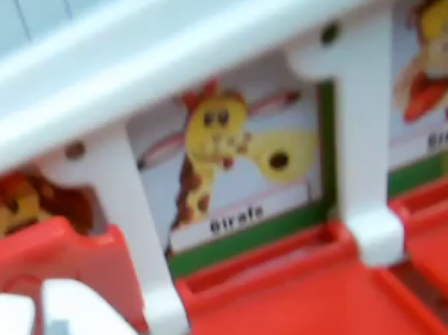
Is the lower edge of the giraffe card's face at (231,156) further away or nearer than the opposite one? Further away.
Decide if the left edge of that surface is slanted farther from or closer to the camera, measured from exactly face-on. Closer.
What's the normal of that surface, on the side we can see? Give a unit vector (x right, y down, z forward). x=0.40, y=0.49, z=-0.78
